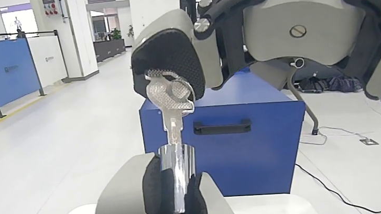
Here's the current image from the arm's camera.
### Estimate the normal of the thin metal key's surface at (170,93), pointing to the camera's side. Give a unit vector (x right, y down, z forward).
x=0.16, y=-0.25, z=-0.96

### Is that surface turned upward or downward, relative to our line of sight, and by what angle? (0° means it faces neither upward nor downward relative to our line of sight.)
17 degrees up

